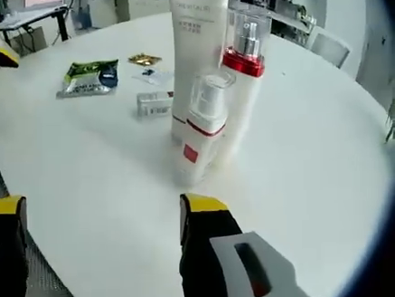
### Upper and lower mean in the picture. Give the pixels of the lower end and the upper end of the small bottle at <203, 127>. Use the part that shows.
<186, 184> and <214, 68>

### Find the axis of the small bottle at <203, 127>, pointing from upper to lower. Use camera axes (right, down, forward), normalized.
[-0.20, 0.73, 0.65]

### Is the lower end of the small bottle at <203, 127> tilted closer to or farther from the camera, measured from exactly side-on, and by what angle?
38° farther from the camera

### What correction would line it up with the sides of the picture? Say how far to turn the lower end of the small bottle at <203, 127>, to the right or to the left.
Turn it 13° to the right

